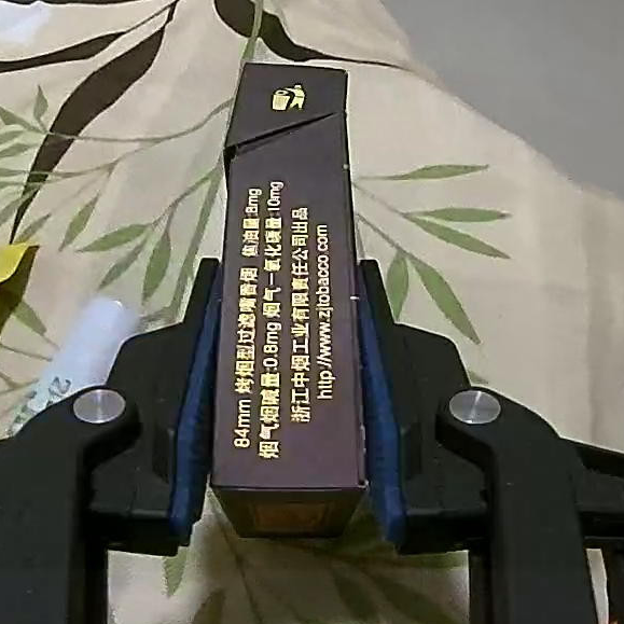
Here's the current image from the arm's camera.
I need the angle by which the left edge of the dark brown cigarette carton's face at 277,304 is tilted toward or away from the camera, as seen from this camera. Away by 3 degrees
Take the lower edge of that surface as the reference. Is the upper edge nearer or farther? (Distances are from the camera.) Farther
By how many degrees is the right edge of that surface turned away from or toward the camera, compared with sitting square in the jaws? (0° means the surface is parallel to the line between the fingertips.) Toward by 2 degrees
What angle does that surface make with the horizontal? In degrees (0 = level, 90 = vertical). 4 degrees
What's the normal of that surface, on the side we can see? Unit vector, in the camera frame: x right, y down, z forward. x=-0.01, y=-0.46, z=-0.89
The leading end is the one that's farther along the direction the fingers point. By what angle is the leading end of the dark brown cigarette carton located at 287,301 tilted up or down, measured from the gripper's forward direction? Up by 31 degrees
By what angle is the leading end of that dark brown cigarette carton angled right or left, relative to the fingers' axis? 0 degrees
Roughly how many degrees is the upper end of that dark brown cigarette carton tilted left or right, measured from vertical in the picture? Right by 1 degree
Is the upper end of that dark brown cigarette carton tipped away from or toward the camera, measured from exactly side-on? Away
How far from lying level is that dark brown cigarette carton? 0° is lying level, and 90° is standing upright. 3 degrees
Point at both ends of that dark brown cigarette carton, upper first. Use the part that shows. 289,63 and 284,537
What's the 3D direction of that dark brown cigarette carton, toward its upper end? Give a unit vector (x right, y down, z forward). x=-0.01, y=-0.89, z=0.46
